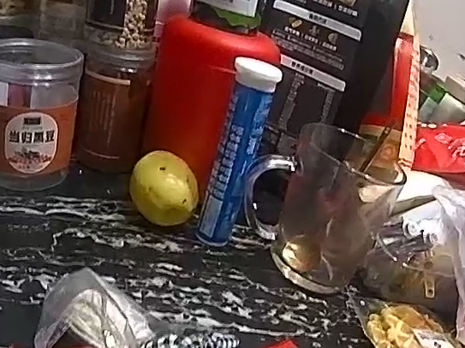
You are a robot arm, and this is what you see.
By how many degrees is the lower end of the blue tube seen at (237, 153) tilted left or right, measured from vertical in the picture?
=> 16° left
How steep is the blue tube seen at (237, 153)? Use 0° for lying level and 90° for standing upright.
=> 89°
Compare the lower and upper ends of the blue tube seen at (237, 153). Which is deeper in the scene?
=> lower
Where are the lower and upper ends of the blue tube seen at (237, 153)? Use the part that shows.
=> (208, 245) and (262, 60)
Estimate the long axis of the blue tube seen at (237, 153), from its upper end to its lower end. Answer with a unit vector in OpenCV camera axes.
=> [-0.29, 0.87, 0.40]
